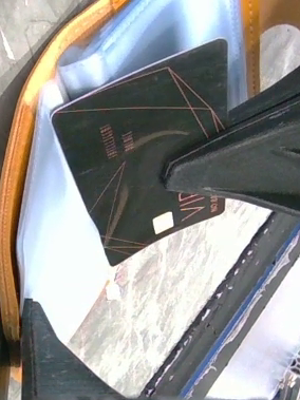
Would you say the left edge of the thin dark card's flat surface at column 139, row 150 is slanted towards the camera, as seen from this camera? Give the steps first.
Normal (right, down, forward): [0.43, 0.61, -0.66]
Result: Yes.
